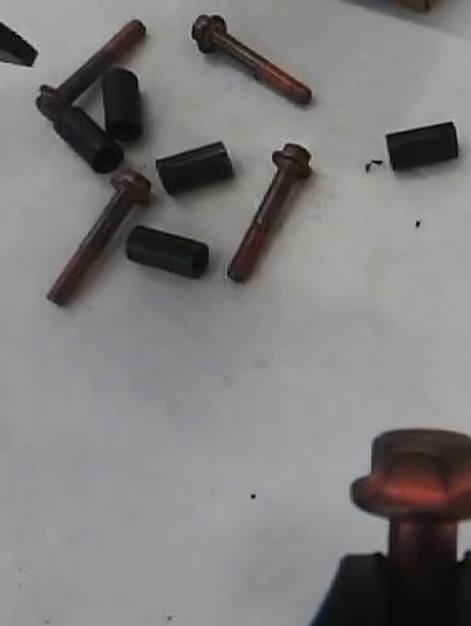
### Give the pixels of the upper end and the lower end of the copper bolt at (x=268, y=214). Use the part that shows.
(x=301, y=146) and (x=235, y=281)

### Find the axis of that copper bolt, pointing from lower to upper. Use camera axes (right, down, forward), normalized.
(0.42, -0.88, 0.23)

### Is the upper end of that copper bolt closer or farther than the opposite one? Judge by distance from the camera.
Farther

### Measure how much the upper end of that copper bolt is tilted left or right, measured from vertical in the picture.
26 deg right

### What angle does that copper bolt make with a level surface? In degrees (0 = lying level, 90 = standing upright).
4 deg

